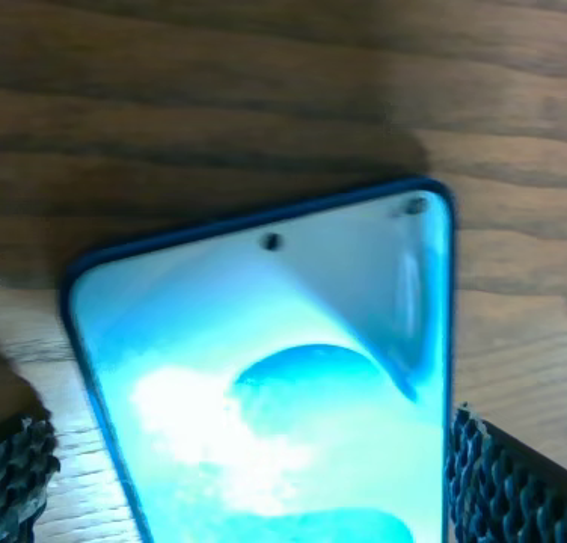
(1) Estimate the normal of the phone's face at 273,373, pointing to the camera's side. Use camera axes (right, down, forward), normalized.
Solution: x=0.33, y=0.35, z=-0.88
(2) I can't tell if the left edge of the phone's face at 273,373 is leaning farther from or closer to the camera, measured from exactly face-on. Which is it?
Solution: closer
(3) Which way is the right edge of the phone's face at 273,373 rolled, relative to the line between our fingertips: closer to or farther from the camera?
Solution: farther
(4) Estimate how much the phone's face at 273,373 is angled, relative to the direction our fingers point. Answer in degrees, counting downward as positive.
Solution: -5
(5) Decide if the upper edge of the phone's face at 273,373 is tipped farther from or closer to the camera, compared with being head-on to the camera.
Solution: closer
